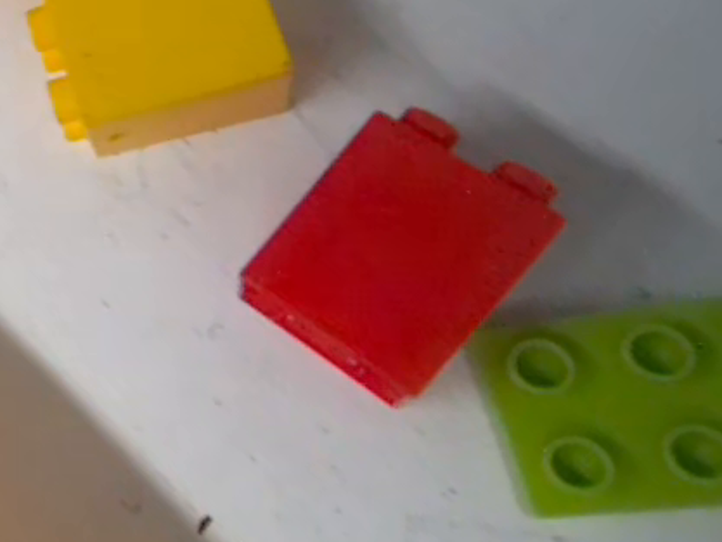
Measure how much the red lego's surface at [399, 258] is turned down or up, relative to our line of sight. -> up by 9°
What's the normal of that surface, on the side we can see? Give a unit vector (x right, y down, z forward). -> (0.10, -0.14, -0.99)
